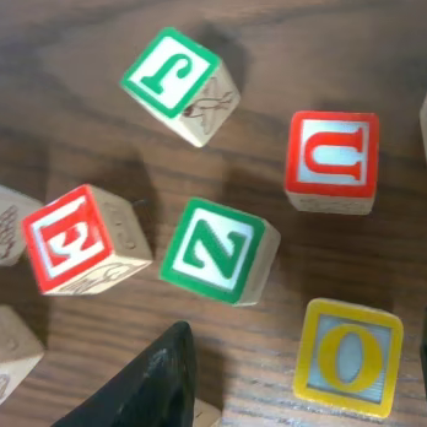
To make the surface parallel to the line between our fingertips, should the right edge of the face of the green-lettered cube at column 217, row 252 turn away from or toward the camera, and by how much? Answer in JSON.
{"turn": "away", "degrees": 6}
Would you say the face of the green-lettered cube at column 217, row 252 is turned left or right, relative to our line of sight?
left
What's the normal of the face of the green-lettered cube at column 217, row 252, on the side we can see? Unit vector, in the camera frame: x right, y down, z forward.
x=-0.31, y=-0.20, z=-0.93
